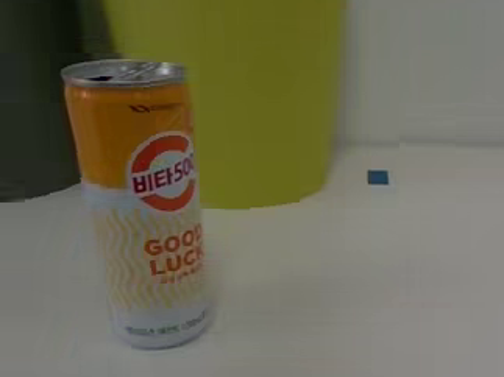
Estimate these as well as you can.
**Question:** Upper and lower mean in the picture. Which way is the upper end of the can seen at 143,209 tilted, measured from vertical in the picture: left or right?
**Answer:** left

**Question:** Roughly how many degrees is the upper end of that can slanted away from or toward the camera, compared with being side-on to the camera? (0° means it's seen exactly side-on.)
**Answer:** toward the camera by 23°

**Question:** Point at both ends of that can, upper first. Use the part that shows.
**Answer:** 115,59 and 169,346

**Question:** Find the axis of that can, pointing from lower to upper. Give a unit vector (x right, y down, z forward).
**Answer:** x=-0.07, y=-0.93, z=-0.35

